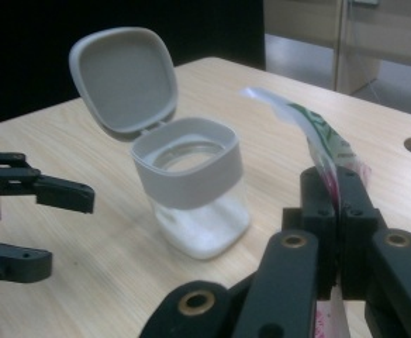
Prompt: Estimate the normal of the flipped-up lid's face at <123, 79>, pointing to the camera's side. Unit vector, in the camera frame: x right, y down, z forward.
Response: x=0.70, y=0.35, z=-0.63

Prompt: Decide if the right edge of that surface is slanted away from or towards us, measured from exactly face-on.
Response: away

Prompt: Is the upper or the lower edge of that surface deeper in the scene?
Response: lower

